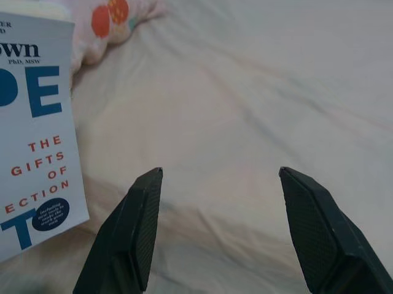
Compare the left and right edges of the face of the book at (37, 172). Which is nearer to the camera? The left edge
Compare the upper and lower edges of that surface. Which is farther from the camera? The lower edge
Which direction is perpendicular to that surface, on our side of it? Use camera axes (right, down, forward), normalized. x=0.80, y=0.33, z=-0.50
